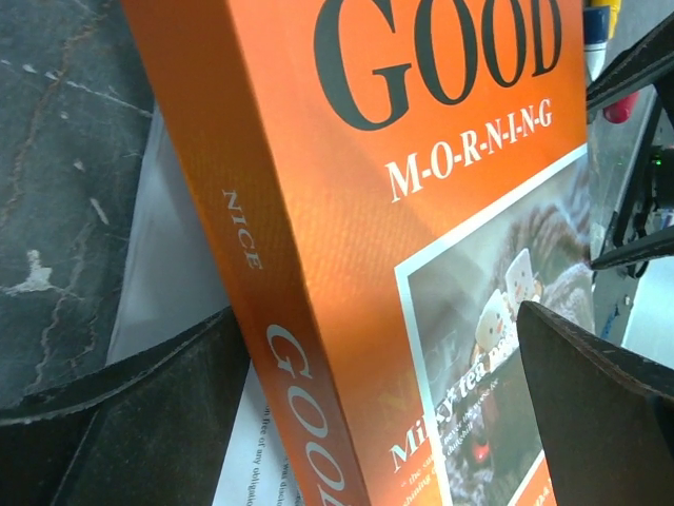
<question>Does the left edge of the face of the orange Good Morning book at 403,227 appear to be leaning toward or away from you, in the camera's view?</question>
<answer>Toward.</answer>
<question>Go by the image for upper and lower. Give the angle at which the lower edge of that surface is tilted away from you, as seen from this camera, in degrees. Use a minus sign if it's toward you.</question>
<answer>5</answer>
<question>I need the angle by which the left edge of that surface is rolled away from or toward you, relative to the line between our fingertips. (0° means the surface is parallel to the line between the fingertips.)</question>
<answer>48° toward.</answer>
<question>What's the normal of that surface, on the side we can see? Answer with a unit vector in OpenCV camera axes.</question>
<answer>(0.66, 0.10, -0.75)</answer>
